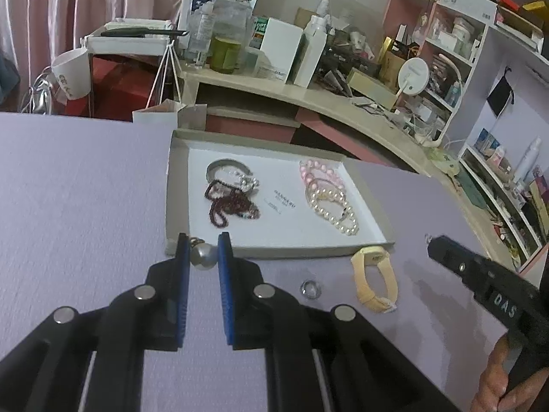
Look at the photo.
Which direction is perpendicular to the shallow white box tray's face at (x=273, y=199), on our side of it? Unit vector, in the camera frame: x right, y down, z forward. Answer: (0.36, -0.66, -0.66)
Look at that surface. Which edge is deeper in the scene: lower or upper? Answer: The upper edge
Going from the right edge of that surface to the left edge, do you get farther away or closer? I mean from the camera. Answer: Closer
